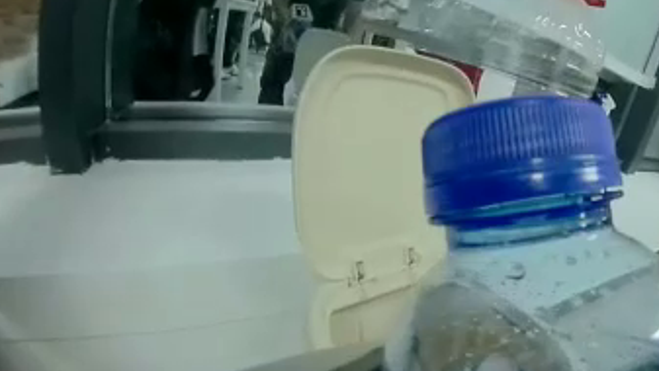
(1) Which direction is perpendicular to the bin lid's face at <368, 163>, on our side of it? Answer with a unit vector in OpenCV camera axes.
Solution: [0.26, 0.35, -0.90]
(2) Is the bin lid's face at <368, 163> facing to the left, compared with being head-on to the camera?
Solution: nope
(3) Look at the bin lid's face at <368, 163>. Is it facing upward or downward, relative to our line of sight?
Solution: down
